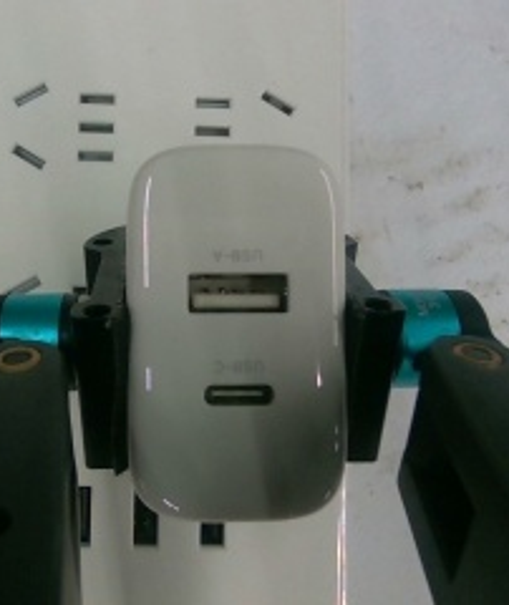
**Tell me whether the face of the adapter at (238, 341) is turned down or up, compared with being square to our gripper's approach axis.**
up

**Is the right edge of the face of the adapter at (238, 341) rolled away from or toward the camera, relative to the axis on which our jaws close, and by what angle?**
toward by 2 degrees

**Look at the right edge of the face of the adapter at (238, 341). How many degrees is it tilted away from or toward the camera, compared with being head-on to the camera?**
away by 6 degrees

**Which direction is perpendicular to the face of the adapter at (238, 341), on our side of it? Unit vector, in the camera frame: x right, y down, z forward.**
(0.13, -0.05, -0.99)

